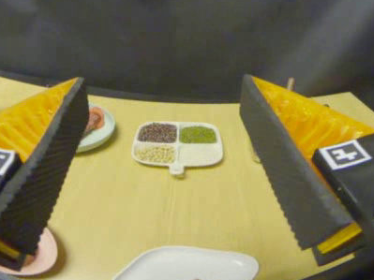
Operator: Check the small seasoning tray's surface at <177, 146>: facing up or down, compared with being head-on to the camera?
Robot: up
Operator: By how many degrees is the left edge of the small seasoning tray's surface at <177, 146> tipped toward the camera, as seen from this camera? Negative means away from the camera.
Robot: 3
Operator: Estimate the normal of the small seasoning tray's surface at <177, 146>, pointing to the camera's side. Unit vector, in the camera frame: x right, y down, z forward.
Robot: [0.05, -0.75, -0.66]
